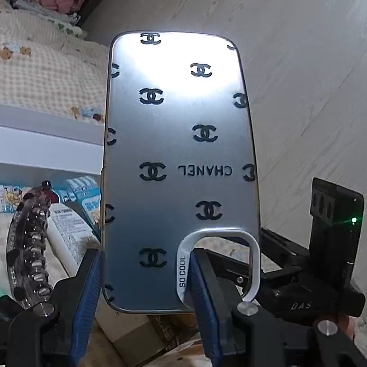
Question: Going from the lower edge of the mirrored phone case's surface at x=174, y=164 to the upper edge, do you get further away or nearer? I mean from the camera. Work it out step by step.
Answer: Normal (right, down, forward): x=0.12, y=-0.19, z=-0.97
Result: further away

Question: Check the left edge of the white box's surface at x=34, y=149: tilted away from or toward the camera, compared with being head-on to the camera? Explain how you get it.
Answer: Normal (right, down, forward): x=0.50, y=-0.79, z=-0.36
Result: toward

